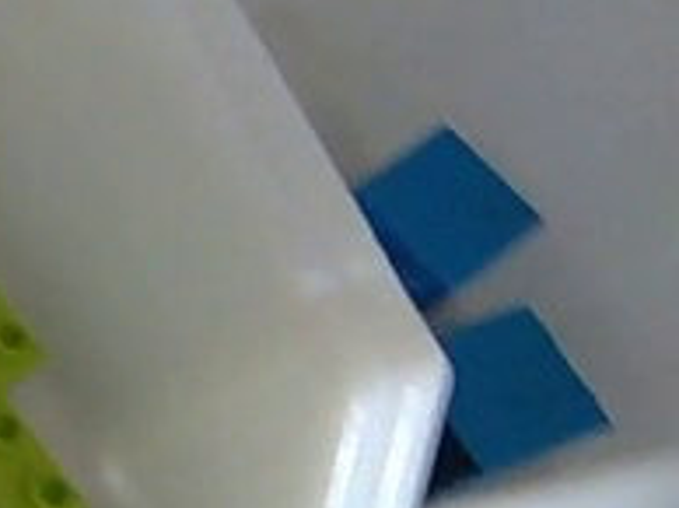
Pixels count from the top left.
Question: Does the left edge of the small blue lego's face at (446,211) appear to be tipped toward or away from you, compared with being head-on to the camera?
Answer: toward

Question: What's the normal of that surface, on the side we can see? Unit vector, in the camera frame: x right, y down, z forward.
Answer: x=0.58, y=-0.48, z=-0.66

